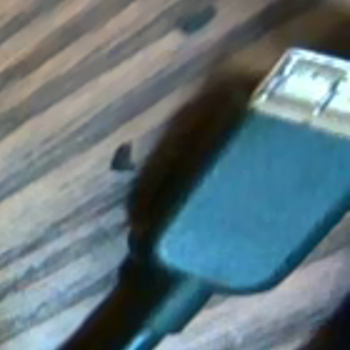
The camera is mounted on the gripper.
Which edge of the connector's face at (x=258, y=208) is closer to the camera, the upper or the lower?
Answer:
the upper edge
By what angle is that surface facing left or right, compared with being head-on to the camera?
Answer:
7° right
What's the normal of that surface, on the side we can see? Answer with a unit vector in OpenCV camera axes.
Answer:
[0.07, 0.29, -0.95]
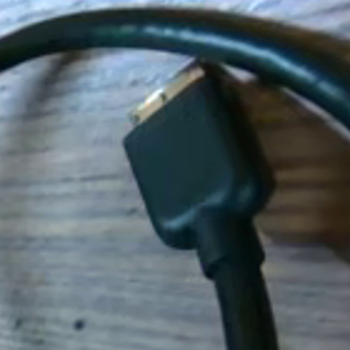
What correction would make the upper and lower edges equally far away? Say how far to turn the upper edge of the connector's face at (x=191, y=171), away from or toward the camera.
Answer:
turn it 1° toward the camera
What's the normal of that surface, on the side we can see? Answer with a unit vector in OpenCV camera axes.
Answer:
[-0.56, -0.02, -0.83]
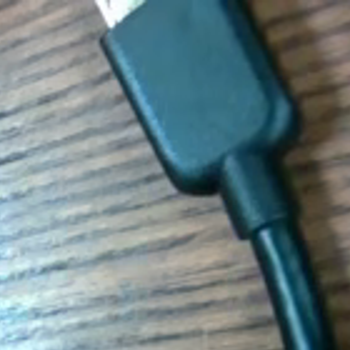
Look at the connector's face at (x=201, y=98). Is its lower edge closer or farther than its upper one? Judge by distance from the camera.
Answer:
closer
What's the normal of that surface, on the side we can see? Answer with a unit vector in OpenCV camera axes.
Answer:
[-0.22, -0.07, -0.97]
